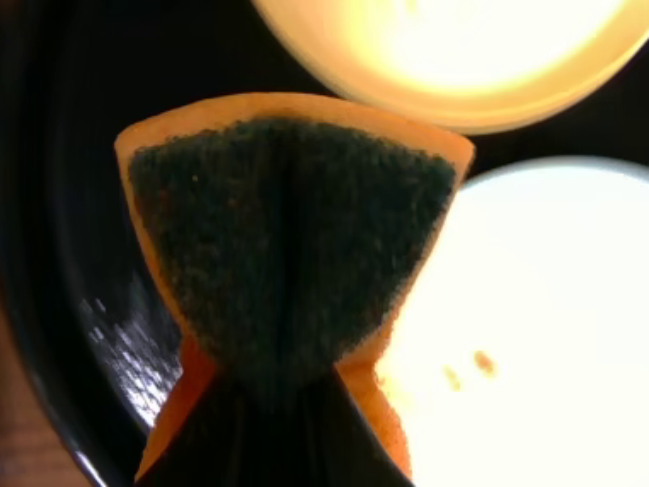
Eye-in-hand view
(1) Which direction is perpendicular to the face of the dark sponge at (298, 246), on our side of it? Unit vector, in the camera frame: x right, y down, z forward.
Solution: [0.20, 0.12, -0.97]
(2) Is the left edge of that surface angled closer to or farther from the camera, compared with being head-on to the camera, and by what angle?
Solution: Closer by 9°.
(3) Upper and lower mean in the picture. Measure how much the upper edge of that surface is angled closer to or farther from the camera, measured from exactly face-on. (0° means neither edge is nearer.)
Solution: Closer by 7°.
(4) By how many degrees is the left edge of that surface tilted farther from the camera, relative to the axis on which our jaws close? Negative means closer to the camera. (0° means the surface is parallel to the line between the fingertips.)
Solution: -6
